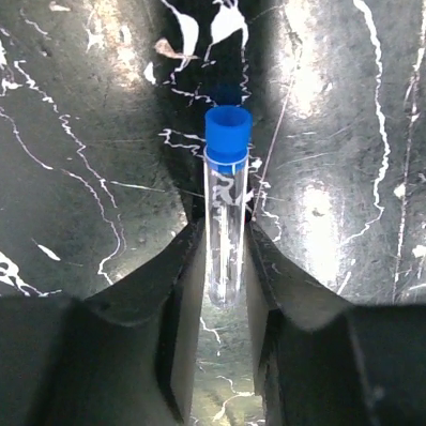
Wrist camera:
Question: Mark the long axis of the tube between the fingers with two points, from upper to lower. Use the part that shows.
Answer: [227, 106] and [223, 307]

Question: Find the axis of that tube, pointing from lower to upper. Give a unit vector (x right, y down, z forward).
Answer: x=-0.01, y=-0.63, z=-0.78

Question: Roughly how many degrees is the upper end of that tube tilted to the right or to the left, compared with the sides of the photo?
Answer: 1° right

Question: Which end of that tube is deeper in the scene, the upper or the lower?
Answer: Lower

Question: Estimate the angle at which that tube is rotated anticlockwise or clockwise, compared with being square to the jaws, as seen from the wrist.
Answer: 0°

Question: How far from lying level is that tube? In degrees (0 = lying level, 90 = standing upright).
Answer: 6°

